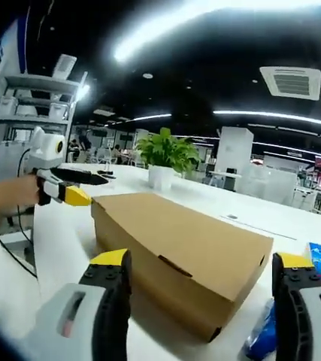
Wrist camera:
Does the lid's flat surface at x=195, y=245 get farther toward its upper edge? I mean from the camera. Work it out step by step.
Normal (right, down, forward): x=0.14, y=-0.98, z=-0.15
Result: Yes.
